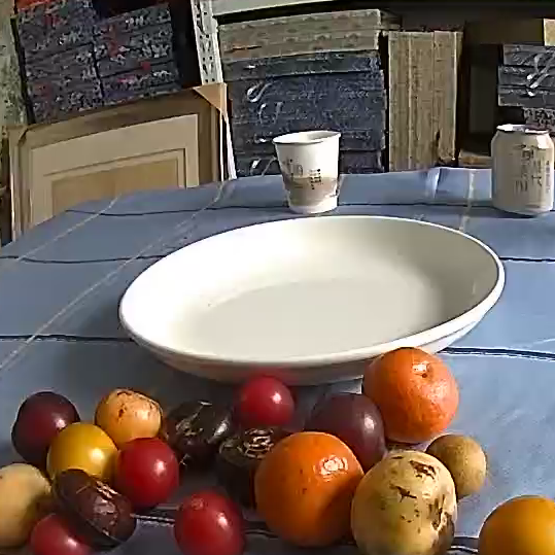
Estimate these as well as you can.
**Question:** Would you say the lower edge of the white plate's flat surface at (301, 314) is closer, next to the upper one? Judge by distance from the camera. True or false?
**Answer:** true

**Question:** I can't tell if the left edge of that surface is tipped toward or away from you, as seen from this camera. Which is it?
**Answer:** away

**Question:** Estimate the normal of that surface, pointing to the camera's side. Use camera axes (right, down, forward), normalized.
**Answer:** (-0.12, -0.92, -0.38)

